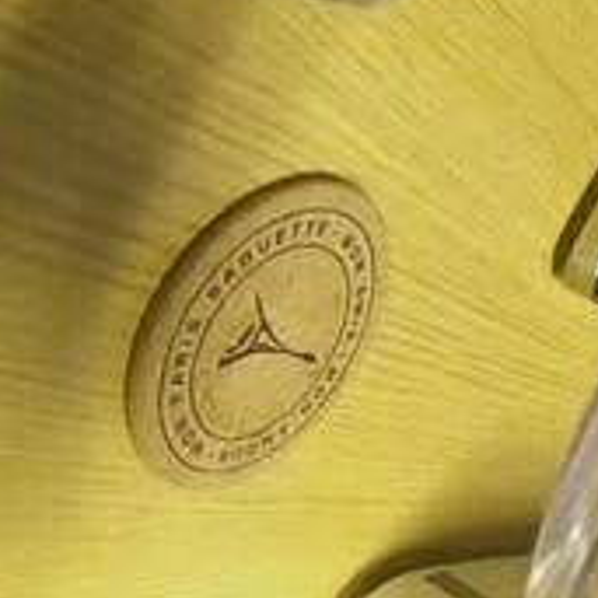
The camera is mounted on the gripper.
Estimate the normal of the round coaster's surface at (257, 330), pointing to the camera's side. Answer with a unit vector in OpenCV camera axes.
[0.75, 0.32, -0.57]

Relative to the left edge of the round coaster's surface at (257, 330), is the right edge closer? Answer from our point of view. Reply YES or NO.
NO

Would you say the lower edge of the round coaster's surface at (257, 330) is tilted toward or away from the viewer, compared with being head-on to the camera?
away

